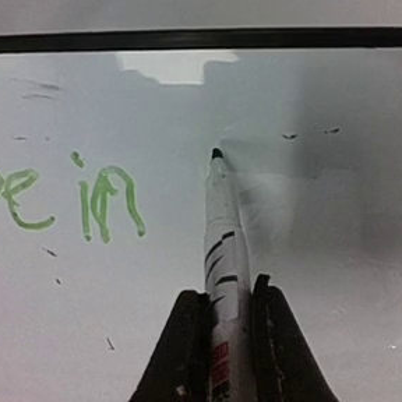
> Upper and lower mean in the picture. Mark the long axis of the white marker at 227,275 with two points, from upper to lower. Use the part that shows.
218,148 and 237,401
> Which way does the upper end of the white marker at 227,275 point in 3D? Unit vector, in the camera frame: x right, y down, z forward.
(0.01, -0.48, 0.88)
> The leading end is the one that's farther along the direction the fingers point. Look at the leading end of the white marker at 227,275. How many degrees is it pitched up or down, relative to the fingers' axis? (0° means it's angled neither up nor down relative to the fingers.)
14° down
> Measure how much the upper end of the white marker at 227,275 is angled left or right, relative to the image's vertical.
4° left
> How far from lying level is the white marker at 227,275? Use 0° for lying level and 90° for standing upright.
34°
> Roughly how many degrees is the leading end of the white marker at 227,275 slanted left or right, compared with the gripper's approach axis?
3° left
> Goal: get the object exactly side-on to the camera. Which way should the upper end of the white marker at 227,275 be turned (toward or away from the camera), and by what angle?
turn it 58° toward the camera
